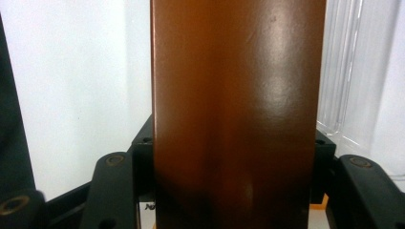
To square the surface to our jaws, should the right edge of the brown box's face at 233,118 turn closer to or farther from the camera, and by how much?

turn it 2 degrees farther from the camera

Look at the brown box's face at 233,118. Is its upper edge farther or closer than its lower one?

closer

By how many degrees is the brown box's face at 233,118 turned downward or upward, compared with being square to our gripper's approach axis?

6 degrees upward

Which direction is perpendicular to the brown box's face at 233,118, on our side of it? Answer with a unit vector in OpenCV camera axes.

x=-0.03, y=0.19, z=-0.98

